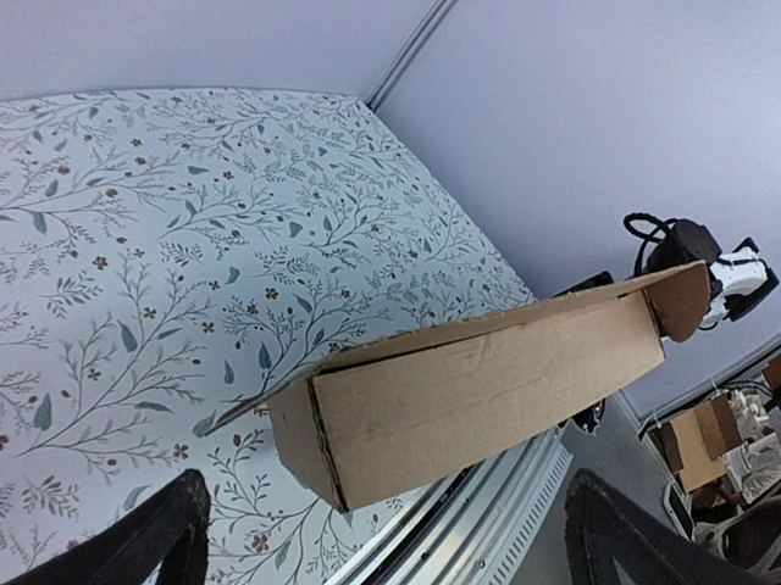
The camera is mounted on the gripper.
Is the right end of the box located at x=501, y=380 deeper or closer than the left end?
deeper
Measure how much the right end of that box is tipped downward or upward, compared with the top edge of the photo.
22 degrees upward
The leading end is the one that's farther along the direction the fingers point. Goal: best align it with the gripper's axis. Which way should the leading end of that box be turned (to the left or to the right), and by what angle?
turn it 62 degrees to the left
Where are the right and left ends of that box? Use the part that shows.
x=712, y=279 and x=280, y=457
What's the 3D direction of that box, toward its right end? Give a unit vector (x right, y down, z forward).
[0.88, -0.18, 0.44]
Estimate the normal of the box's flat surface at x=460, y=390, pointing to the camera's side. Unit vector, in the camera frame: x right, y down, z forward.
[0.38, -0.31, -0.87]
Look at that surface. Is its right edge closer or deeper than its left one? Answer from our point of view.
deeper
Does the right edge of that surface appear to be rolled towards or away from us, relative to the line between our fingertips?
away from us
